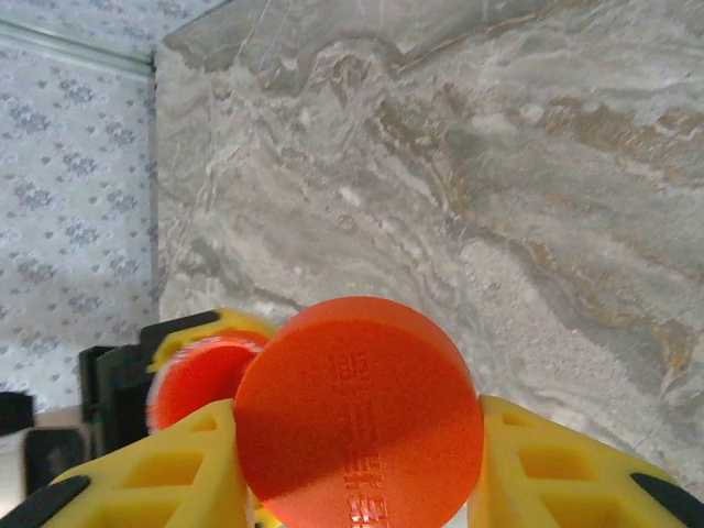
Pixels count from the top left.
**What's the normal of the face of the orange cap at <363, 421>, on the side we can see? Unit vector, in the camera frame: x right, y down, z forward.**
x=-0.10, y=0.11, z=-0.99

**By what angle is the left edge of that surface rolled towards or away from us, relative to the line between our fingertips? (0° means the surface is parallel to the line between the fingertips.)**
5° away.

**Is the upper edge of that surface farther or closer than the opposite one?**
Closer.

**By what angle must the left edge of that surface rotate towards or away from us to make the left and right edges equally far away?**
Turn it 5° towards us.

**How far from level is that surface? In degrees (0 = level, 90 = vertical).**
36°.

